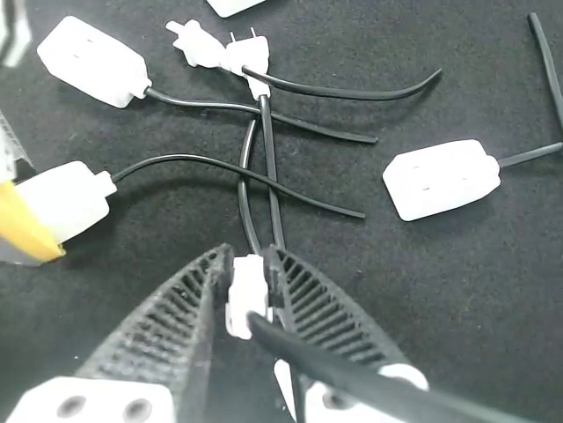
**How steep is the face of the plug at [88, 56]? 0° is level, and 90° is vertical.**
9°.

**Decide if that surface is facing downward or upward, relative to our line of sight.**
Up.

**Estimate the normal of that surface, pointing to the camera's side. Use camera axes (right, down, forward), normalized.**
(0.14, -0.25, -0.96)

